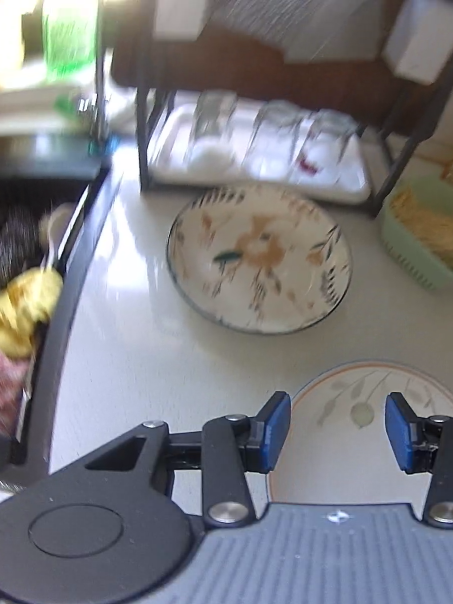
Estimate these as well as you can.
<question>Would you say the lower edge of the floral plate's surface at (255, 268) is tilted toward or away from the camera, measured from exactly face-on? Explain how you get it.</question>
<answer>Normal (right, down, forward): (0.07, -0.50, -0.86)
Result: Toward.</answer>
